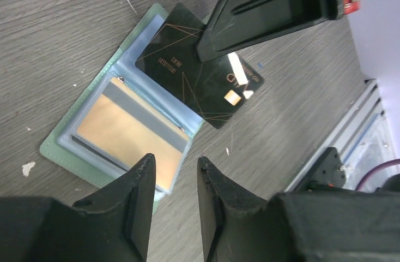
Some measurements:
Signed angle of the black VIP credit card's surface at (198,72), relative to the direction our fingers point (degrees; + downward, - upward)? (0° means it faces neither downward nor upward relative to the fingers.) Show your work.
Normal (right, down, forward): [0.12, 0.38, -0.92]
Fingers: [-0.06, -0.76, 0.65]
Result: -27
